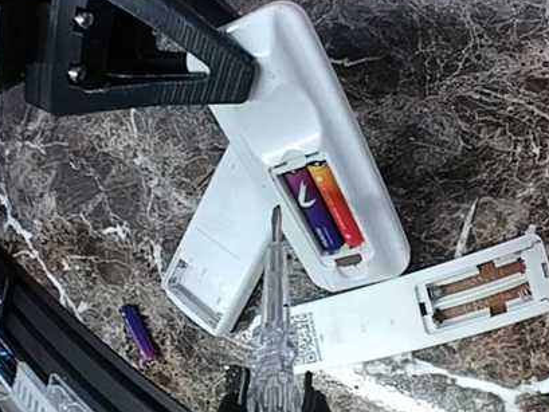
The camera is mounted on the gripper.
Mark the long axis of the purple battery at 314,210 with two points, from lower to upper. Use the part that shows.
336,251 and 292,169
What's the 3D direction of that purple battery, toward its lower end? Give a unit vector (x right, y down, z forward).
(0.46, 0.79, 0.42)
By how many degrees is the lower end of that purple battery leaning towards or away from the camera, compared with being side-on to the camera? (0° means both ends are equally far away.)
28° away from the camera
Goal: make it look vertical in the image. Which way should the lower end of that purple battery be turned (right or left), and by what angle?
turn it 28° left
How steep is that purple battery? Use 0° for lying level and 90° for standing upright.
44°
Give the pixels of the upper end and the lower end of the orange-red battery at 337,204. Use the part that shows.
315,161 and 357,246
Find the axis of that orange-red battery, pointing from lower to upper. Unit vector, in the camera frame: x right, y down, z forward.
(-0.45, -0.79, -0.41)
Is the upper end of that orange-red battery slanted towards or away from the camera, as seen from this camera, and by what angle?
28° towards the camera
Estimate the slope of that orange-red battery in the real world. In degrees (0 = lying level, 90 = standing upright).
43°
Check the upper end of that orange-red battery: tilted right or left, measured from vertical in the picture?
left
